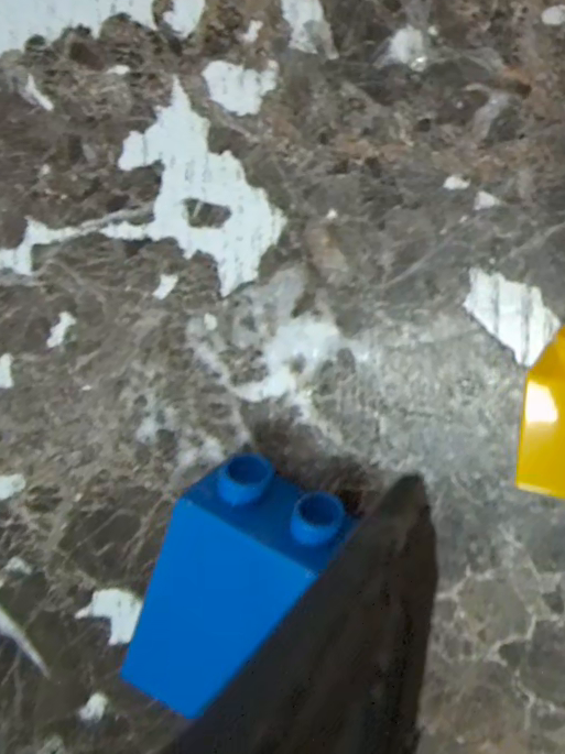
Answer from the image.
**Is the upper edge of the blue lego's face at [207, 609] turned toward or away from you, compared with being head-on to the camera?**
Toward

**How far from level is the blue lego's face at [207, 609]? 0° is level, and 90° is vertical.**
1°

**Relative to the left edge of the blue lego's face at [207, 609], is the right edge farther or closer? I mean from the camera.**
Closer

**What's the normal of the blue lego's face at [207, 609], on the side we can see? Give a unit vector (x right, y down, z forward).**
(-0.55, 0.36, -0.75)

